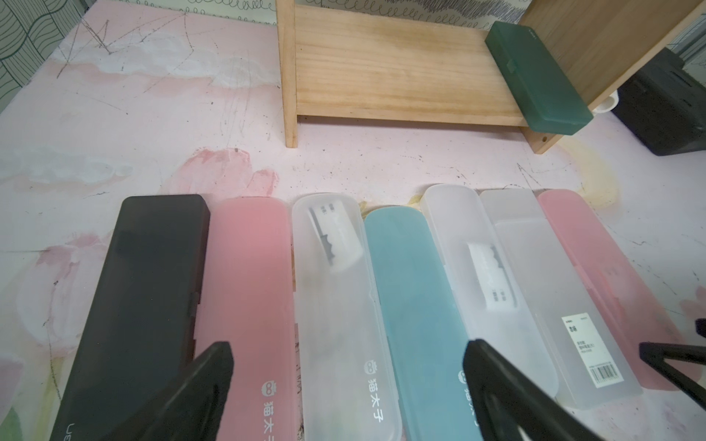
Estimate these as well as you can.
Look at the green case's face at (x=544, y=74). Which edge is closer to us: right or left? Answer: the left edge
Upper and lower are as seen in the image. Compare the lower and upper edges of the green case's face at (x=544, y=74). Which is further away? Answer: the upper edge
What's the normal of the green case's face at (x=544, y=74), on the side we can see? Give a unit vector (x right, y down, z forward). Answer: x=0.11, y=-0.44, z=-0.89
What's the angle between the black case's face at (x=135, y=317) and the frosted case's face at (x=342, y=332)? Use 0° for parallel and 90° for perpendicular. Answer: 6°
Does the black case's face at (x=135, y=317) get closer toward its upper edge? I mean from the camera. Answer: no
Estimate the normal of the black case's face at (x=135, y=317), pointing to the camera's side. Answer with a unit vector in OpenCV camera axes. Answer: x=0.12, y=-0.44, z=-0.89
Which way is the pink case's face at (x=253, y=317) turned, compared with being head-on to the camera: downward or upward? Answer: upward
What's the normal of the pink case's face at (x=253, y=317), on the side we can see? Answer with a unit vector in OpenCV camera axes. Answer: x=0.17, y=-0.50, z=-0.85
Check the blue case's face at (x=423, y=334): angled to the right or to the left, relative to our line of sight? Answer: to the right
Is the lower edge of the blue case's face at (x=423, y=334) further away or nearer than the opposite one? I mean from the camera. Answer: nearer
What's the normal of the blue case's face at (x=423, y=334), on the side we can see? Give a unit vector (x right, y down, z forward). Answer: x=0.18, y=-0.50, z=-0.85
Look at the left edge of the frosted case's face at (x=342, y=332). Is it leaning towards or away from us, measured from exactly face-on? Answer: towards us
